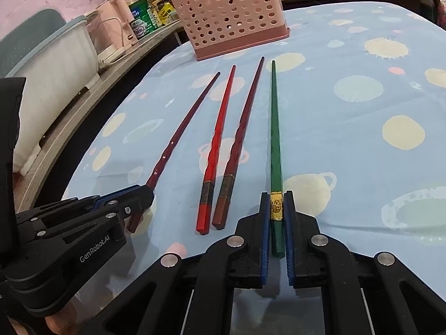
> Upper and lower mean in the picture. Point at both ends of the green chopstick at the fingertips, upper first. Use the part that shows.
(273, 60) and (277, 258)
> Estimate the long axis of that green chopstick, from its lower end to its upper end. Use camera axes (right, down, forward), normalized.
(0.15, -0.76, 0.63)
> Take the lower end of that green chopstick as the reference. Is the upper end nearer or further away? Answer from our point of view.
Further away.
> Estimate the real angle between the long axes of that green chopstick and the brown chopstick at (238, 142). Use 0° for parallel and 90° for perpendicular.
6°.
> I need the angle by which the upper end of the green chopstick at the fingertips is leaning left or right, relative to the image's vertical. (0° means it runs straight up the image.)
1° left.
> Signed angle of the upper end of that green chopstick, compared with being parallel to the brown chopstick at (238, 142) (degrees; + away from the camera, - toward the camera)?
3
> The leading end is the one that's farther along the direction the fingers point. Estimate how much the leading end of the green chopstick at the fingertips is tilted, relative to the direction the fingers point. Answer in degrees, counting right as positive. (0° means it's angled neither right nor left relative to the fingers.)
-2
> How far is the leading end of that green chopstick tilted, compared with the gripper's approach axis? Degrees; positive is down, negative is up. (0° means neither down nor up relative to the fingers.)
-29
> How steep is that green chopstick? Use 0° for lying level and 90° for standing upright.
2°.
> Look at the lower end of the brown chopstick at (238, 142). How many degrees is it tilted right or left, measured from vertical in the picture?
15° left.
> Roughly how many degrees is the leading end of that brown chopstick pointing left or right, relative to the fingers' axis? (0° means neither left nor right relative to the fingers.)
5° right.
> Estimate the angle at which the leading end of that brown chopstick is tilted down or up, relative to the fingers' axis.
33° up.
